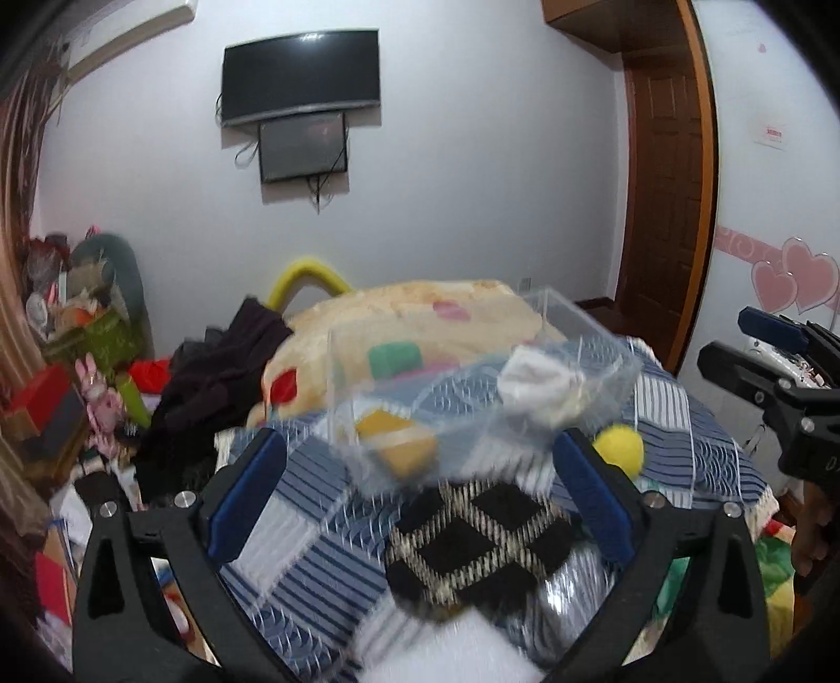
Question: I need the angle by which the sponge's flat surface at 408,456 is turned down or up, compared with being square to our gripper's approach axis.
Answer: 20° down

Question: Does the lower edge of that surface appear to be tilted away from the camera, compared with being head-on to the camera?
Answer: Yes

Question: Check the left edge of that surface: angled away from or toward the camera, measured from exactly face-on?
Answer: Toward

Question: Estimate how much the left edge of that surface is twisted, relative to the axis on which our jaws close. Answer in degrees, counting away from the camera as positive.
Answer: -14

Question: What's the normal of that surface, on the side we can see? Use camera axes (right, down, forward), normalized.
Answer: (0.25, 0.57, -0.78)

